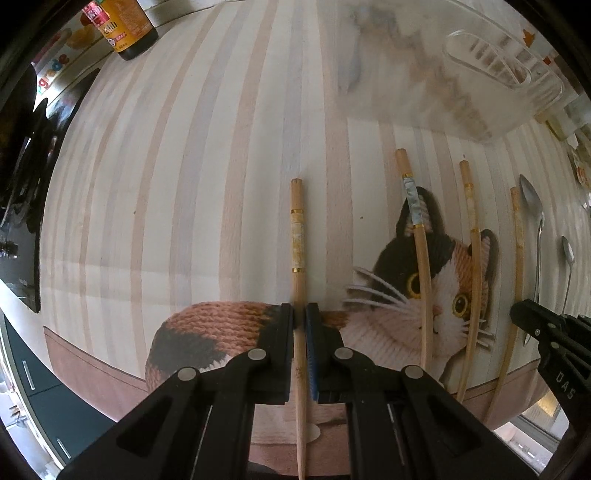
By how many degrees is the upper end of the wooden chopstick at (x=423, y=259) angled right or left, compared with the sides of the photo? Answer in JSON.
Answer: {"direction": "left", "degrees": 7}
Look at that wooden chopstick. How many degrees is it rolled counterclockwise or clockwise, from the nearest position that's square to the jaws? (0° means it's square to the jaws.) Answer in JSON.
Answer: {"direction": "counterclockwise", "degrees": 7}
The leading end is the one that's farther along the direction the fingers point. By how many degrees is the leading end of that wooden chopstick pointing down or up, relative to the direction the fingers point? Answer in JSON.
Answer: {"direction": "up", "degrees": 70}
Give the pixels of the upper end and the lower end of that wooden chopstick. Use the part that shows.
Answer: (x=400, y=148) and (x=425, y=372)
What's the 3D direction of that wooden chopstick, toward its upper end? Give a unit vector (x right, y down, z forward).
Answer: [-0.11, -0.99, 0.13]
